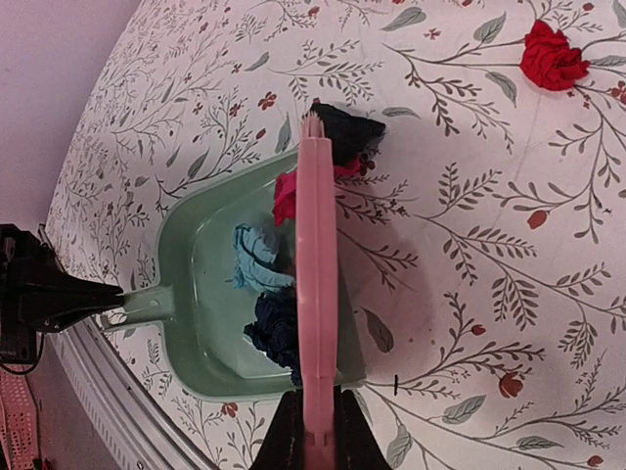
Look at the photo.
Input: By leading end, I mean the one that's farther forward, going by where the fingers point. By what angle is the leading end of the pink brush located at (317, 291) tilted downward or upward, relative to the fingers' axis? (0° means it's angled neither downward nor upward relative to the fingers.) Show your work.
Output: Ends: upper (317, 114); lower (317, 469)
Axis, lower to upper (right, down, forward): x=0.00, y=-0.98, z=0.18
Fingers: x=0.00, y=-0.43, z=0.90
Result: 54° up.
